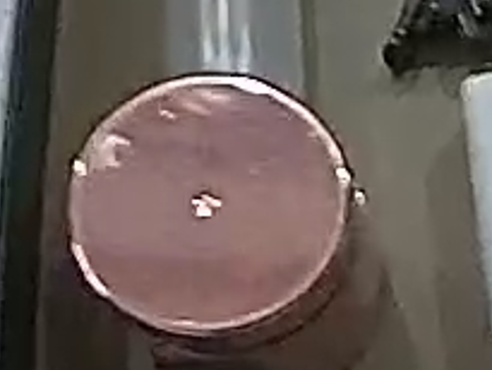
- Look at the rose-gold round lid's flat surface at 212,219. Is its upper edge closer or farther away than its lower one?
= Farther away
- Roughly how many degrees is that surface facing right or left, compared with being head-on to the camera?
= Left by 10 degrees
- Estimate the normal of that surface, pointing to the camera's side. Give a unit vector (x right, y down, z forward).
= (-0.15, -0.33, -0.93)
